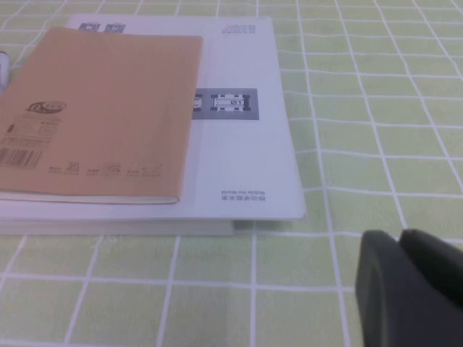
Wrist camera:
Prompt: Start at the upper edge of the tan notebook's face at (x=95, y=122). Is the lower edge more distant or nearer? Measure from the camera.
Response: nearer

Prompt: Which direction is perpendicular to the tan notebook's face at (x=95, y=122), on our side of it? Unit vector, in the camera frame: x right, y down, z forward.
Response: [0.05, -0.72, -0.69]

